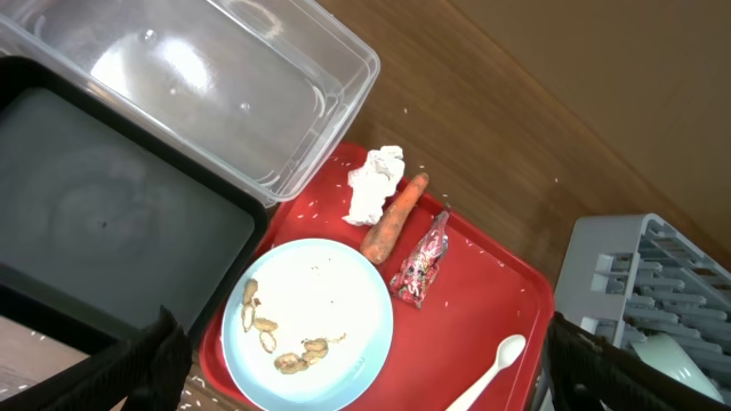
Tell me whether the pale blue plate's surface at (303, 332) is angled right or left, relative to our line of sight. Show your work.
Normal (right, down, forward): [0.36, -0.15, -0.92]
Result: right

